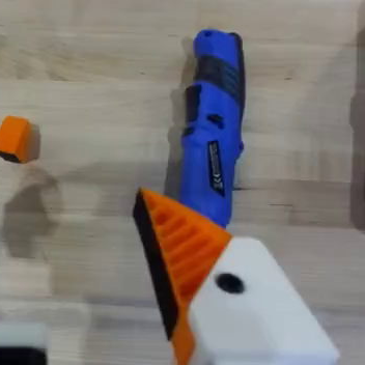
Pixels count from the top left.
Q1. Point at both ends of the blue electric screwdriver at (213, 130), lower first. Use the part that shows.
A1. (202, 224) and (223, 28)

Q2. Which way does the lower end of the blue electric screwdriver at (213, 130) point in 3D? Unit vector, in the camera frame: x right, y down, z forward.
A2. x=-0.11, y=0.98, z=-0.15

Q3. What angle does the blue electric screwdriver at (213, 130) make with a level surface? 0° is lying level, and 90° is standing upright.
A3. 4°

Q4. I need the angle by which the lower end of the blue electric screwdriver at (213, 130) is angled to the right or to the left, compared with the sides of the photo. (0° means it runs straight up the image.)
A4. to the left by 6°

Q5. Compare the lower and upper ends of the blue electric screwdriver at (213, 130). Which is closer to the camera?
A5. the lower end

